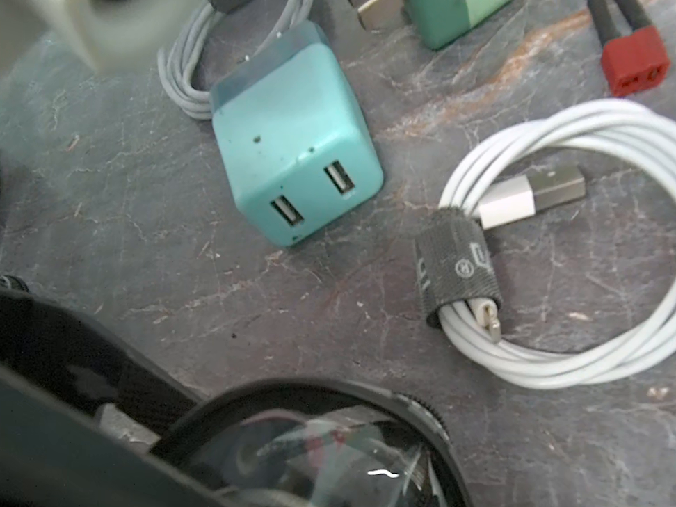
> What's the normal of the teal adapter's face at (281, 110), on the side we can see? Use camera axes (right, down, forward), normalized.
(-0.42, -0.47, -0.78)
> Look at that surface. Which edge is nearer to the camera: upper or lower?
Lower.
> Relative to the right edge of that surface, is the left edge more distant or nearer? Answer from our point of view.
More distant.
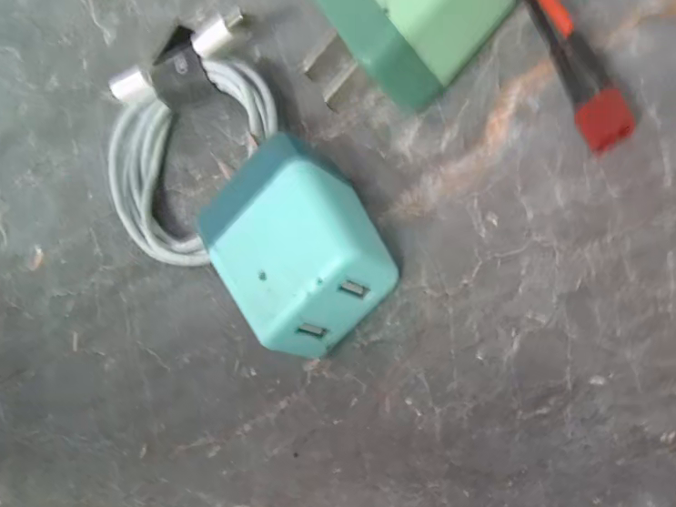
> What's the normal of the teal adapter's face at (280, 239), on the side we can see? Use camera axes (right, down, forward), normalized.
(-0.60, -0.25, -0.76)
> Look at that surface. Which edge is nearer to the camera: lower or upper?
Lower.
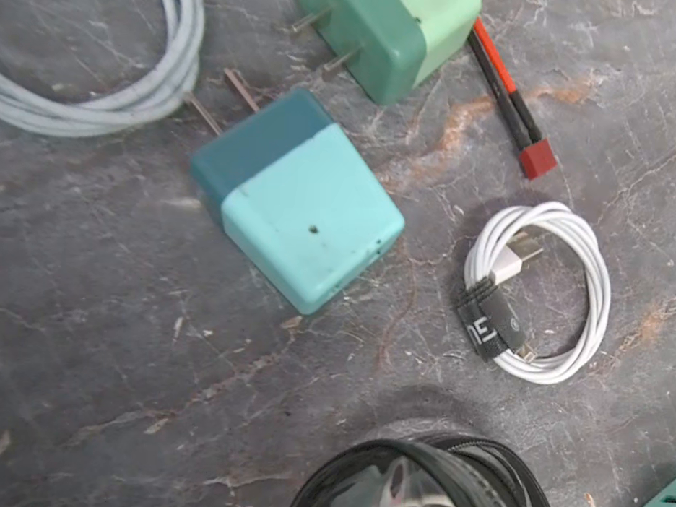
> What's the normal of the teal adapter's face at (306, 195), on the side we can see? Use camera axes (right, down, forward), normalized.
(0.18, -0.30, -0.94)
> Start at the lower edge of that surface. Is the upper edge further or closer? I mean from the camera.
Further.
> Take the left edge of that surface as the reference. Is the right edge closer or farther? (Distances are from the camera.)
Farther.
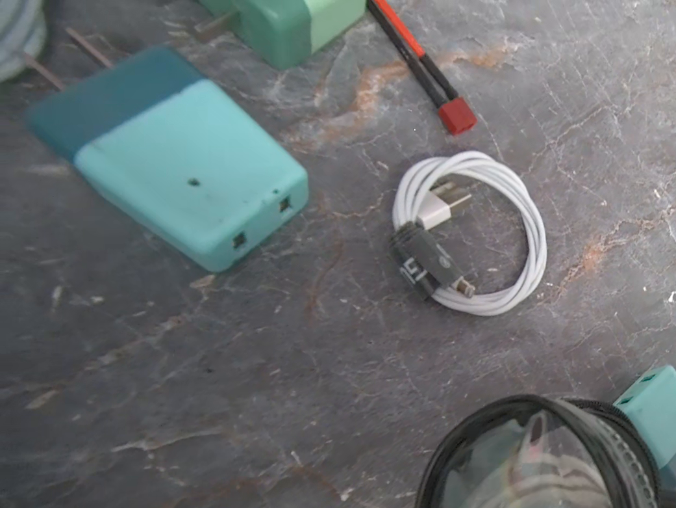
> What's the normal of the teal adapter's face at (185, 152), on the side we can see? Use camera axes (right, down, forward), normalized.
(0.09, -0.31, -0.95)
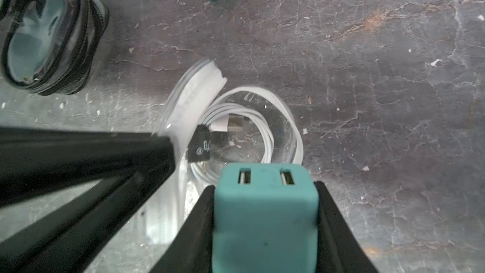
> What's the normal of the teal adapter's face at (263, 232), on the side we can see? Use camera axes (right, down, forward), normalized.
(-0.05, 0.24, -0.97)
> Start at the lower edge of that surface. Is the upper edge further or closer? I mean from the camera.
Closer.
